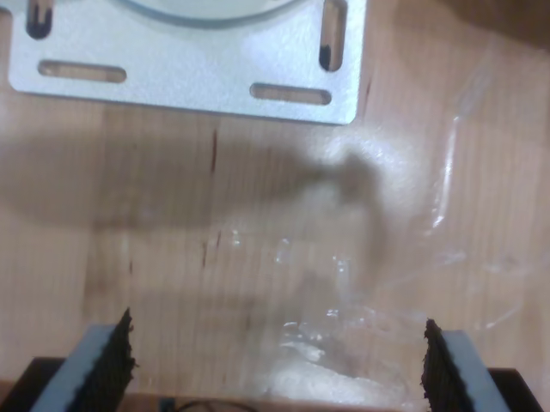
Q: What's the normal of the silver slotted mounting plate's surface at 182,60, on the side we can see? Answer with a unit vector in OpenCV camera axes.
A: [0.09, 0.09, -0.99]
